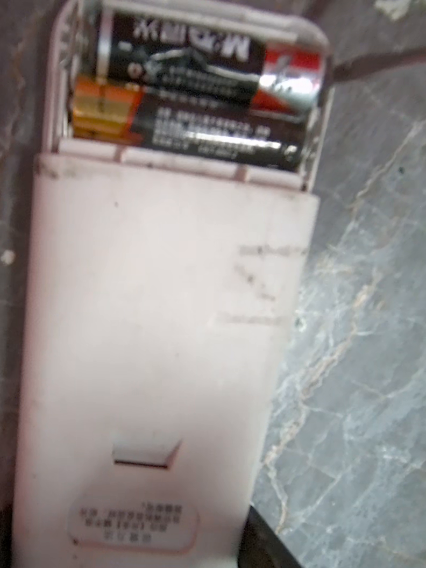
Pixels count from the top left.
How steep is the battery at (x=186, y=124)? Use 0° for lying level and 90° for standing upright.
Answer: 1°.
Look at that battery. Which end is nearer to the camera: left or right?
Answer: The left end.
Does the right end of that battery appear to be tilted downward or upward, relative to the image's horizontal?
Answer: Downward.
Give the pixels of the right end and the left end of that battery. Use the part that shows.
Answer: (x=304, y=149) and (x=71, y=100)
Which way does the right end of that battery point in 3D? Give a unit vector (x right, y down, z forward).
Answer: (0.94, 0.17, 0.29)
